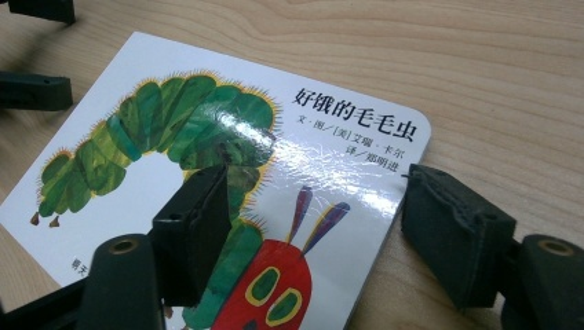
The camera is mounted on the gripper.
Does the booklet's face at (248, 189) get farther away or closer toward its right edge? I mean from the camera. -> closer
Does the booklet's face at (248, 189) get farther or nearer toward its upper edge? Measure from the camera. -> farther
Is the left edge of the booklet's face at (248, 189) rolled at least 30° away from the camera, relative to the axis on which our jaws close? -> nope
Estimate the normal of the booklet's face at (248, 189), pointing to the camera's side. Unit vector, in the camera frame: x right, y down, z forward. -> (-0.31, -0.35, -0.88)
